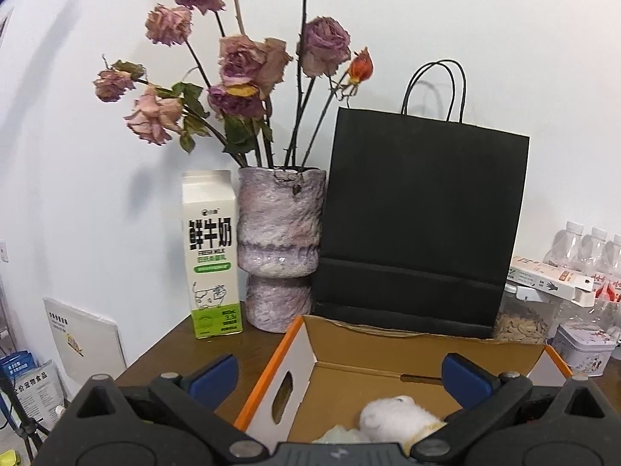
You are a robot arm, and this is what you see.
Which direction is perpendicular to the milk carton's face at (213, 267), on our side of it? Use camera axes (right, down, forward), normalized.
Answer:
x=0.39, y=0.21, z=-0.90
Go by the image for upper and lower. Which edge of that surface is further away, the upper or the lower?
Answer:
lower
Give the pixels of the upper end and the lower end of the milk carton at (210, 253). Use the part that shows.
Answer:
(210, 170) and (217, 335)
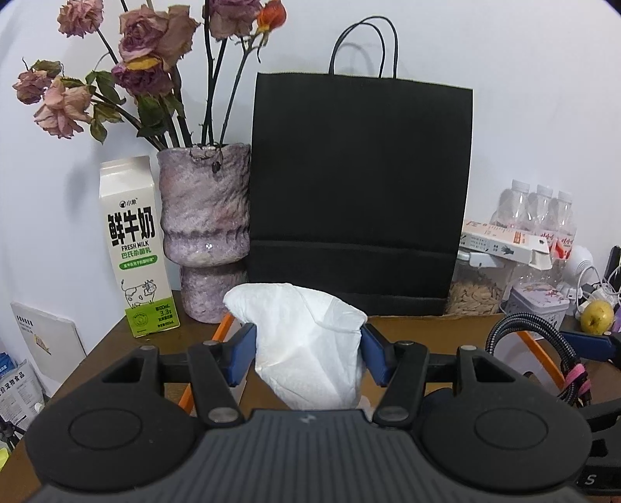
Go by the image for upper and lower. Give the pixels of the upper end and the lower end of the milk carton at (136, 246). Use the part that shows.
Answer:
(123, 158) and (159, 332)
